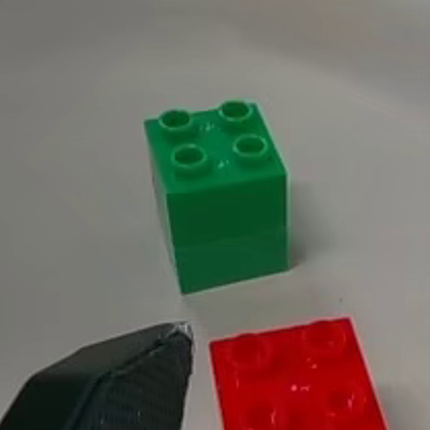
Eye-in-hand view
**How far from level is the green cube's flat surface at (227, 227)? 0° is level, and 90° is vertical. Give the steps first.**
Normal (right, down, forward): x=0.21, y=0.67, z=-0.71
Up: x=-0.06, y=-0.72, z=-0.69
Result: 90 deg

